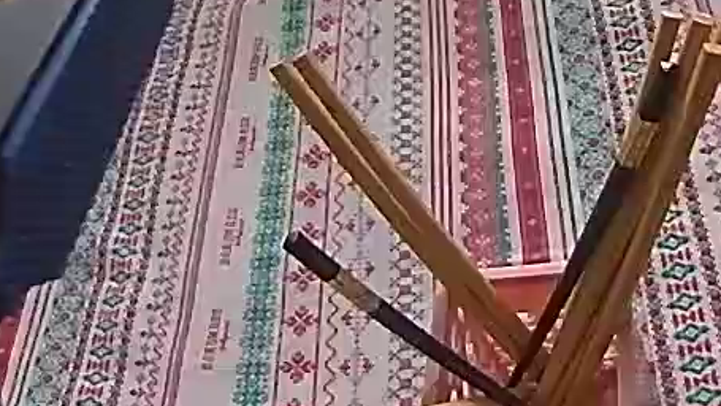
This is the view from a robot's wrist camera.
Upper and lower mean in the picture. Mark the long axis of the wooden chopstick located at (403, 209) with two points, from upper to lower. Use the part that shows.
(286, 58) and (527, 353)
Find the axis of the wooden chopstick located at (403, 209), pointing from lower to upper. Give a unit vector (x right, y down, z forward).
(-0.59, -0.78, -0.20)
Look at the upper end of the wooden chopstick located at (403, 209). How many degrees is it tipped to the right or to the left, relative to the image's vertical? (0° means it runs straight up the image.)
39 degrees to the left
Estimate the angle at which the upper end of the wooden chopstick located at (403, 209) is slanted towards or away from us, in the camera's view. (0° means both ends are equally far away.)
14 degrees towards us
